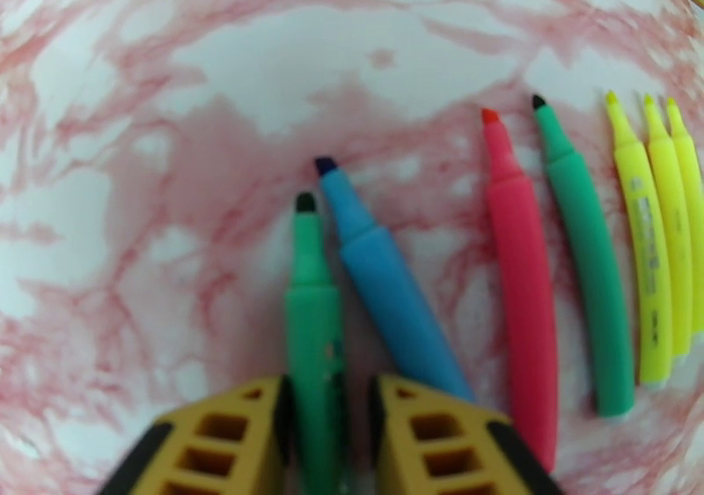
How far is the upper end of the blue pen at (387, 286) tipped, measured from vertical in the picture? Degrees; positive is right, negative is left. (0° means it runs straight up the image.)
-28
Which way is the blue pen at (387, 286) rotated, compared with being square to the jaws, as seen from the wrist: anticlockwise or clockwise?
Anticlockwise.
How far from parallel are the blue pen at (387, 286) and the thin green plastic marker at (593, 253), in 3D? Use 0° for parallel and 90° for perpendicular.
14 degrees.
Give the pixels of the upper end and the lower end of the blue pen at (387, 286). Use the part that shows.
(318, 157) and (453, 412)
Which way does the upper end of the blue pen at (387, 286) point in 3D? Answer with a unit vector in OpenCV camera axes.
x=-0.46, y=-0.87, z=0.16
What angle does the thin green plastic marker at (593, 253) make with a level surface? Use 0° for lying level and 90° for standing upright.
1 degree.
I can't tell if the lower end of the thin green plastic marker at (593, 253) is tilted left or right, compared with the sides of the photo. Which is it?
Right.
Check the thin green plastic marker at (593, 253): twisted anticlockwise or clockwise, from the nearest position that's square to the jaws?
Anticlockwise.
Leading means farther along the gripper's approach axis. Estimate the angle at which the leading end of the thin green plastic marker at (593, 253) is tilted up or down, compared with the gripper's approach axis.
Up by 47 degrees.
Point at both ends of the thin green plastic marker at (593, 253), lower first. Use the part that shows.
(615, 417) and (535, 95)
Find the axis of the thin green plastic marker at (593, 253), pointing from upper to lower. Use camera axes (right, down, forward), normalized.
x=0.23, y=0.96, z=-0.16
